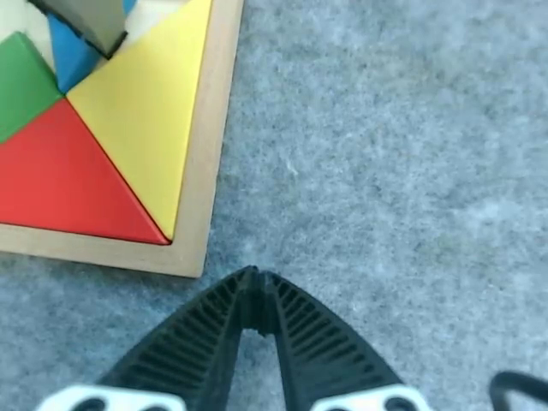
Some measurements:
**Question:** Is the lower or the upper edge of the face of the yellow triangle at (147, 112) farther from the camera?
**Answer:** the upper edge

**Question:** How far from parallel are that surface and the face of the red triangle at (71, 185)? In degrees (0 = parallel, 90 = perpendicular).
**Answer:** 1 degree

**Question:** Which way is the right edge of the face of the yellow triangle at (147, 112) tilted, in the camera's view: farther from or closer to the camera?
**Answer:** closer

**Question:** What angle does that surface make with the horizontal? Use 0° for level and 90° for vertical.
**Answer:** 1 degree

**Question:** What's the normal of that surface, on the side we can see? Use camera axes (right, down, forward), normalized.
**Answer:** x=-0.09, y=-0.13, z=-0.99

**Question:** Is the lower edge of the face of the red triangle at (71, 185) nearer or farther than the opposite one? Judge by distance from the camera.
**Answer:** nearer

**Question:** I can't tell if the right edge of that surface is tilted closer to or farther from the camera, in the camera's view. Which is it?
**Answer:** closer

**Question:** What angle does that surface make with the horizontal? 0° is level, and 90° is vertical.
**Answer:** 1 degree

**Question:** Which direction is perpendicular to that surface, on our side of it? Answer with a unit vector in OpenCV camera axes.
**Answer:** x=-0.11, y=-0.13, z=-0.99

